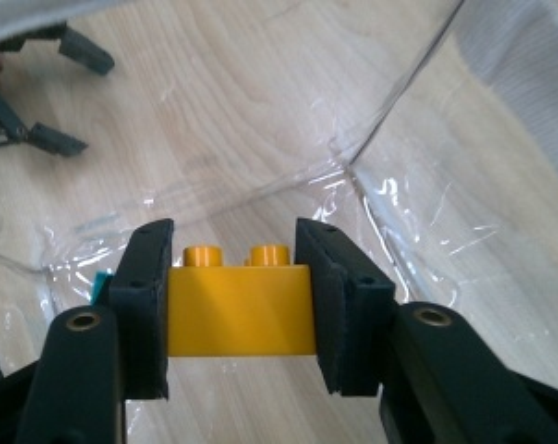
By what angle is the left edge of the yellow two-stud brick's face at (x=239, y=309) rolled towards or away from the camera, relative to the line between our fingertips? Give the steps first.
Normal (right, down, forward): (0.16, -0.16, -0.98)
Line between the fingertips: (0.98, 0.01, 0.20)
Result: away by 2°
